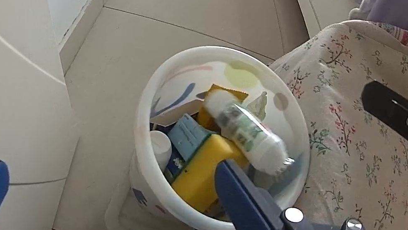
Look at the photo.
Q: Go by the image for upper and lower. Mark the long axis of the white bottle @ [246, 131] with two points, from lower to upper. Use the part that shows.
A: [283, 172] and [207, 92]
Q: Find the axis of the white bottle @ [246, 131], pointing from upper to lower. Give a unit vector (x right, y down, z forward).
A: [0.50, 0.55, -0.67]
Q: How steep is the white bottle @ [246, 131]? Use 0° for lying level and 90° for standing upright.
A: 29 degrees
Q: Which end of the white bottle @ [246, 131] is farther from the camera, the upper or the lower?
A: the upper end
